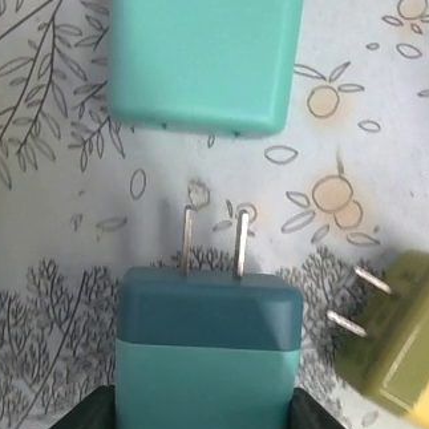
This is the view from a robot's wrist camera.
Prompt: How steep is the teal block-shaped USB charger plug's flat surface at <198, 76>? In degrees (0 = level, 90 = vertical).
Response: 5 degrees

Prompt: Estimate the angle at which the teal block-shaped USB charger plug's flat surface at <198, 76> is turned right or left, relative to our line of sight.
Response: Right by 7 degrees

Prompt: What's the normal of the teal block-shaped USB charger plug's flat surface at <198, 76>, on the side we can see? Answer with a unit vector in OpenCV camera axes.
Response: (0.14, 0.10, -0.99)

